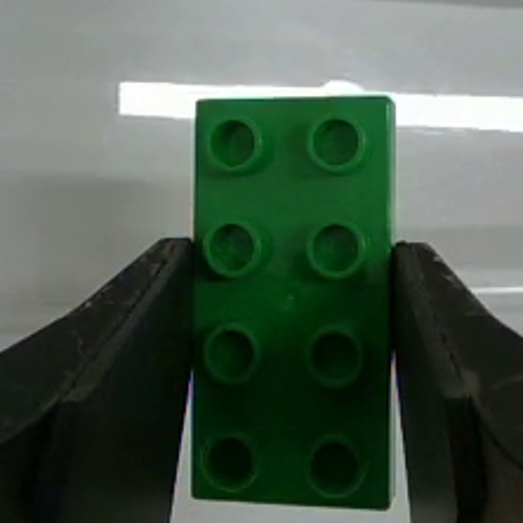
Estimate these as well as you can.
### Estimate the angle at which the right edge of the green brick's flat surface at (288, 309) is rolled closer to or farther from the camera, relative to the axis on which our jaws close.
closer to the camera by 6°

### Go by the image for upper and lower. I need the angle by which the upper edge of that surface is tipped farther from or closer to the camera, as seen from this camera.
closer to the camera by 3°

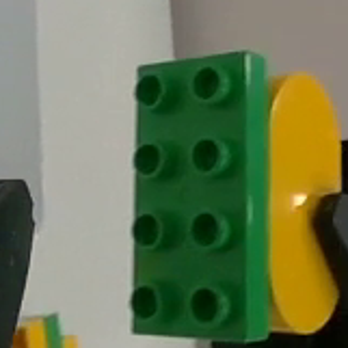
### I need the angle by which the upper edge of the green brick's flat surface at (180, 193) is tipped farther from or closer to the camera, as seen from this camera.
farther from the camera by 4°

